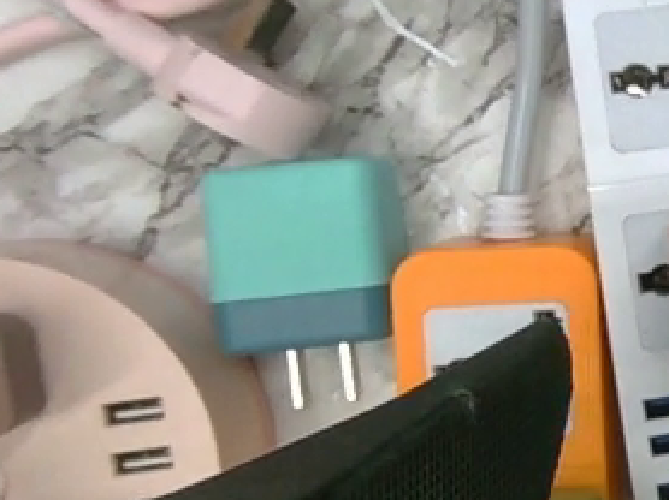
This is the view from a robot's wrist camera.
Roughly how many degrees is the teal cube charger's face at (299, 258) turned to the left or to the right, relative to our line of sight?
To the left by 21 degrees
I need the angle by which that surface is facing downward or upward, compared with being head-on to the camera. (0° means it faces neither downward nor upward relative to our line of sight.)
Downward by 4 degrees
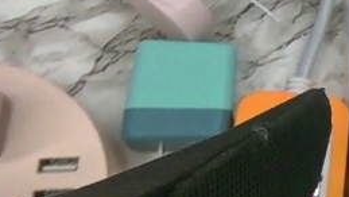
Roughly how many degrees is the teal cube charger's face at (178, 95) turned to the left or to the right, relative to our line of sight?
To the left by 7 degrees
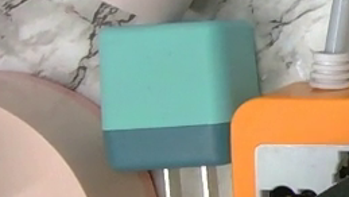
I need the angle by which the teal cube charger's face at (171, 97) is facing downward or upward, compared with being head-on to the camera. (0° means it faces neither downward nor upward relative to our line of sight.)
Downward by 8 degrees
